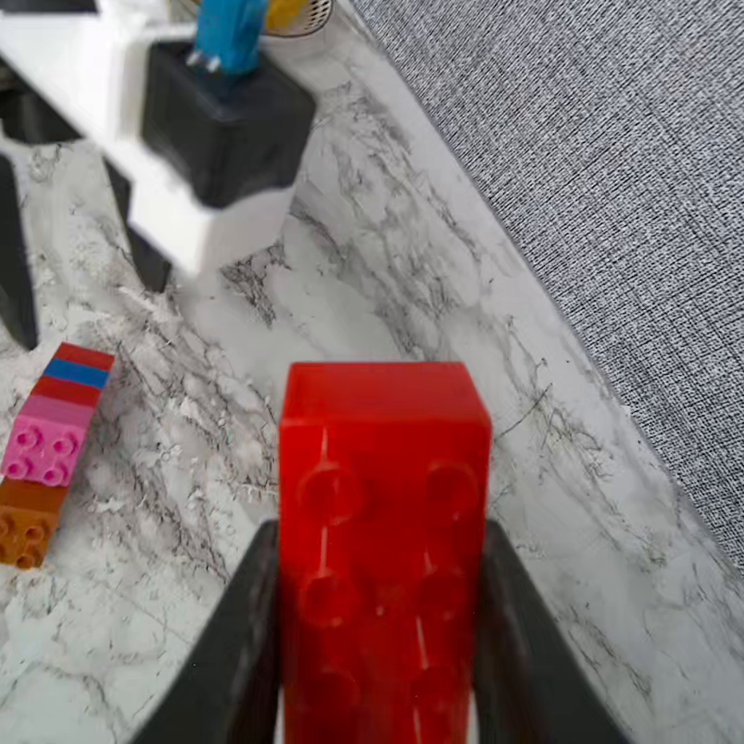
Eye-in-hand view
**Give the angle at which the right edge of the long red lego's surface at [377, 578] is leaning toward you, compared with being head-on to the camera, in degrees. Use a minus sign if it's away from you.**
-3

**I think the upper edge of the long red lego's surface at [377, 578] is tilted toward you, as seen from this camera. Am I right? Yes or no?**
Yes.

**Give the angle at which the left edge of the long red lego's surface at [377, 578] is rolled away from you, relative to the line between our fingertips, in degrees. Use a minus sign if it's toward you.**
-3

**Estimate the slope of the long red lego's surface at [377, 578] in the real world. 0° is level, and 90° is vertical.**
46°.

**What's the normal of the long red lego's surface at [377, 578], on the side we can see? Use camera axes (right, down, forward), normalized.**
x=0.04, y=0.29, z=-0.96

